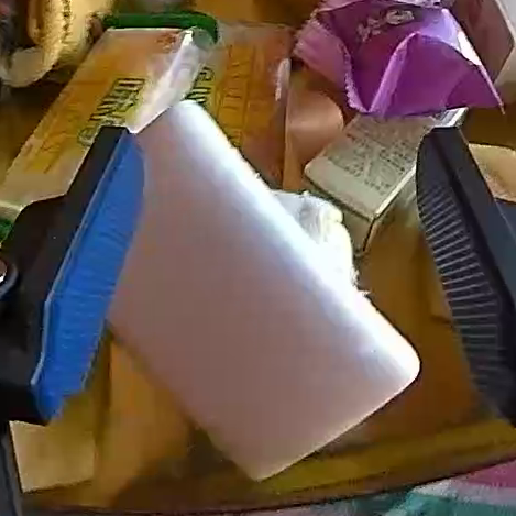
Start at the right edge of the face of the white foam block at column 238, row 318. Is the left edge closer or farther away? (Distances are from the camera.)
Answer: Farther away
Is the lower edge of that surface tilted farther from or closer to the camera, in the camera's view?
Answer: Farther from the camera
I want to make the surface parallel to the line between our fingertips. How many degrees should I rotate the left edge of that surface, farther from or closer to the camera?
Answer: Turn it 7° closer to the camera
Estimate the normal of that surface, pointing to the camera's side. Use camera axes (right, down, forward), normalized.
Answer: x=-0.14, y=0.22, z=-0.96
